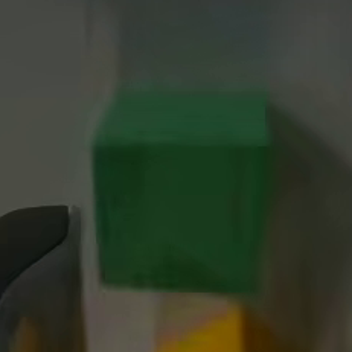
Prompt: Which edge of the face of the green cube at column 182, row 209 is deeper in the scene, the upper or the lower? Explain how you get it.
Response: Normal (right, down, forward): (-0.03, 0.20, -0.98)
Result: Lower

